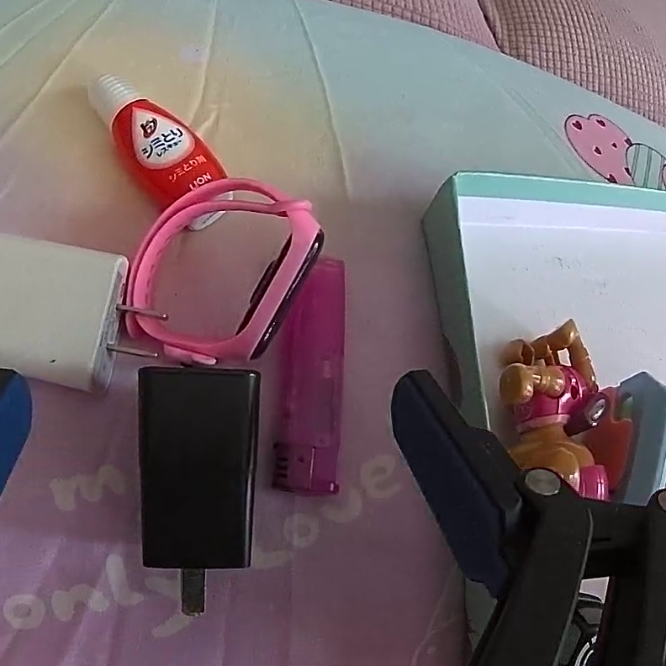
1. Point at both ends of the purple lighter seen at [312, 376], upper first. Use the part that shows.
[321, 257] and [298, 494]
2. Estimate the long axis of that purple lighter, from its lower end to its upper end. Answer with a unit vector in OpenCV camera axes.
[0.05, -0.92, 0.39]
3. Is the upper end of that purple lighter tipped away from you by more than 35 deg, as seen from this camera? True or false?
false
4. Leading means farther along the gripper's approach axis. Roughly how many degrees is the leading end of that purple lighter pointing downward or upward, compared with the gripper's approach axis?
43 deg upward
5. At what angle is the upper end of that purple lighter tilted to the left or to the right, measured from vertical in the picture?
6 deg to the right
